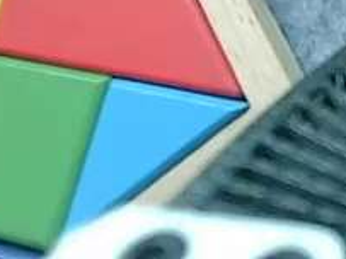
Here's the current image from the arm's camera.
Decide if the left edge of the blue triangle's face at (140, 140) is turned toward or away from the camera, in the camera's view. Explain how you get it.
Normal (right, down, forward): [-0.59, -0.06, -0.80]
Result: away
